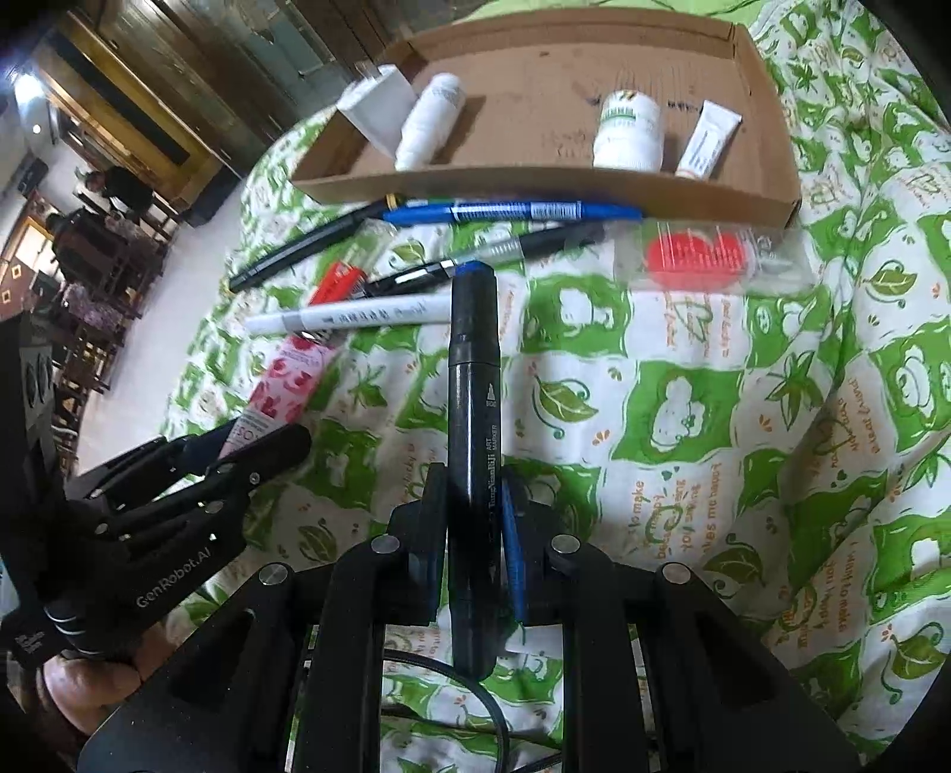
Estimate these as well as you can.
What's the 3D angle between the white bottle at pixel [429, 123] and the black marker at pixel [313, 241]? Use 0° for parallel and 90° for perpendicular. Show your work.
Ends: lower [406, 173]; upper [455, 75]
Axis, upper to lower (right, down, forward): (-0.30, 0.95, 0.05)
Other ends: right [401, 200]; left [230, 291]
Other axis, left to right: (0.94, -0.27, -0.19)
Result: 57°
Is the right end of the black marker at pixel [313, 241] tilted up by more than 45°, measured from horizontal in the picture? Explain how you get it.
Ends: right [401, 200]; left [230, 291]
Result: no
